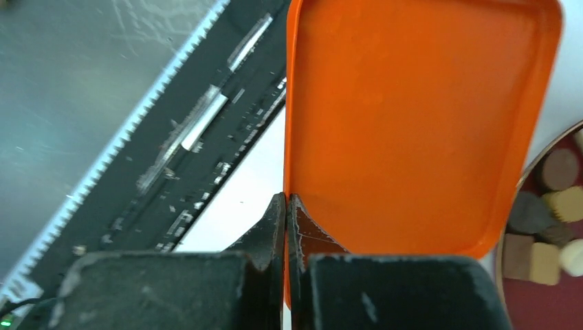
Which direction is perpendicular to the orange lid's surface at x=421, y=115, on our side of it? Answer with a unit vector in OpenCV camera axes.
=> x=0.29, y=0.32, z=-0.90
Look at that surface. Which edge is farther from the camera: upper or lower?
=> Lower
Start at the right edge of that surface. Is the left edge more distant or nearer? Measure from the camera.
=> Nearer
